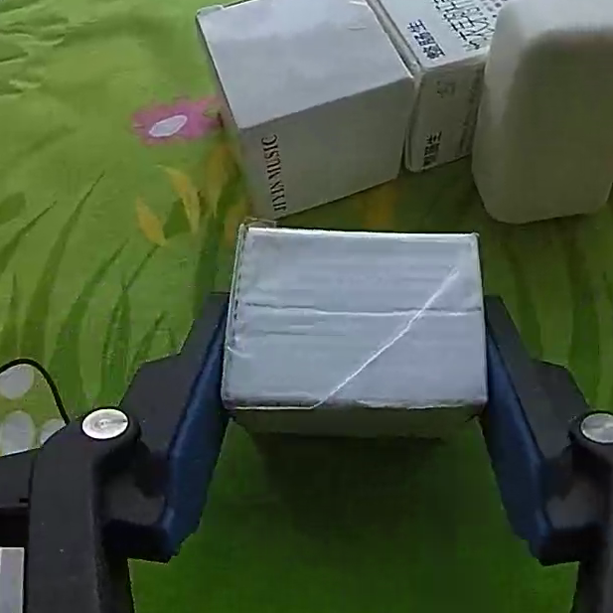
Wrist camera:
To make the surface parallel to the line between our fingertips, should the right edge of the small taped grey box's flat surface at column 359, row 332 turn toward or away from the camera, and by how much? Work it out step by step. Normal (right, down, forward): [-0.04, -0.35, -0.94]
Line between the fingertips: [1.00, 0.01, -0.06]
Result: 0°
